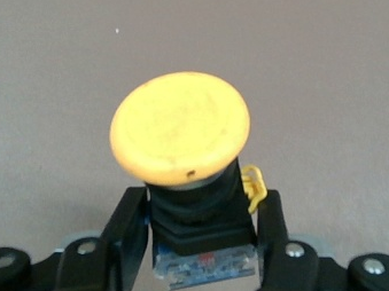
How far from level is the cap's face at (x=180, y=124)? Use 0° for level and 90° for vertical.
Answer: 23 deg
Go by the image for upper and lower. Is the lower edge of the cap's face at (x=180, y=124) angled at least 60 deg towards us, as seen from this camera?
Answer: no
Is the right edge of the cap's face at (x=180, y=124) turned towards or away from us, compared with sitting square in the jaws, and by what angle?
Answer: 3 deg towards
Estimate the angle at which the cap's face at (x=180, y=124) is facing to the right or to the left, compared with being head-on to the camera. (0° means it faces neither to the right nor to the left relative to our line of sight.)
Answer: 10 deg left
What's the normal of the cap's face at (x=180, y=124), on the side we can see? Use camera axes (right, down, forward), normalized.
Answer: x=-0.12, y=-0.58, z=-0.81
